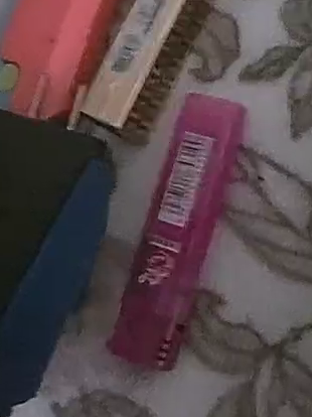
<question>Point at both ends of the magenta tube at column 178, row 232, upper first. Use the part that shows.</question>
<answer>column 222, row 97 and column 134, row 366</answer>
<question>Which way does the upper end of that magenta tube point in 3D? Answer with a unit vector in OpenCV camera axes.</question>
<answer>[0.32, -0.95, 0.02]</answer>
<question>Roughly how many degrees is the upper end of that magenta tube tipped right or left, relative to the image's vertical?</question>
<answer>right by 18°</answer>
